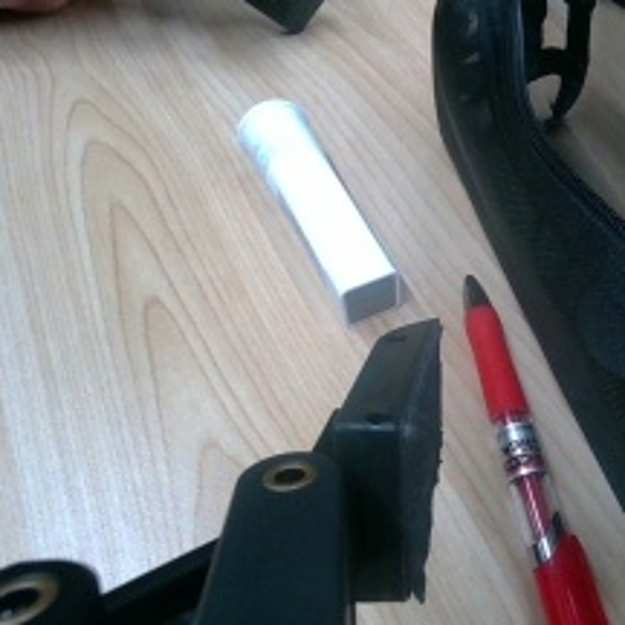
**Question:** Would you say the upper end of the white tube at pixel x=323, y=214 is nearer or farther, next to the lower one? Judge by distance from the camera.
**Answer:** Farther.

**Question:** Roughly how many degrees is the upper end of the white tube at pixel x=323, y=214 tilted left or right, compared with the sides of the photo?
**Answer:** 32 degrees left.

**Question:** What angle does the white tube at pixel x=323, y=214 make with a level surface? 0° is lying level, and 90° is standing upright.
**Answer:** 2 degrees.

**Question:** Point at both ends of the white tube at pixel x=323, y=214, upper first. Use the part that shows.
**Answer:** x=255, y=105 and x=384, y=313

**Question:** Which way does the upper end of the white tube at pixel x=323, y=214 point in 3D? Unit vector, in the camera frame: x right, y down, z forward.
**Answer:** x=-0.38, y=-0.72, z=0.58

